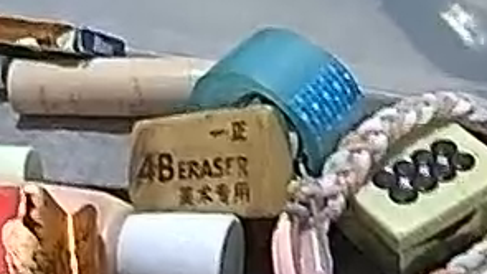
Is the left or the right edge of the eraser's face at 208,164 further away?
the left edge

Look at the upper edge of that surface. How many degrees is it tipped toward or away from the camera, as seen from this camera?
away from the camera by 6 degrees

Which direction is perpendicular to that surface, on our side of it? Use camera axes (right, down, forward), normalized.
x=-0.59, y=-0.11, z=-0.80

